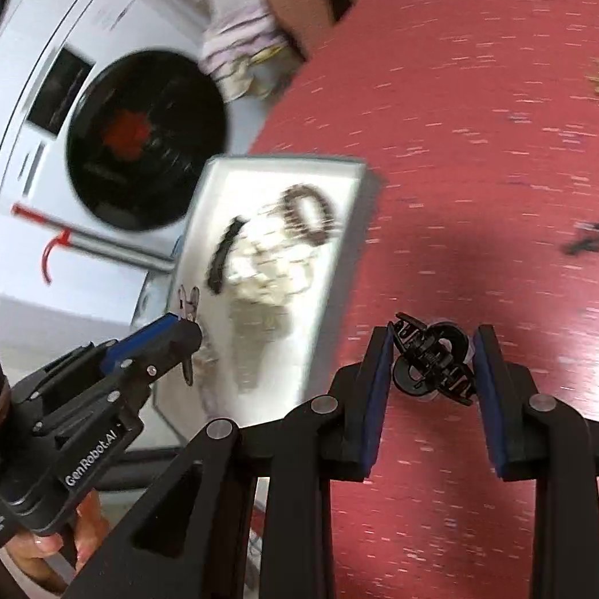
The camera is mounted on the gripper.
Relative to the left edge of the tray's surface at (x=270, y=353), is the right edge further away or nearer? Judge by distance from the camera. nearer
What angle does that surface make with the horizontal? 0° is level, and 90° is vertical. 0°
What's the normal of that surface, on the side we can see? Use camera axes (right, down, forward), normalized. [-0.63, -0.13, -0.76]
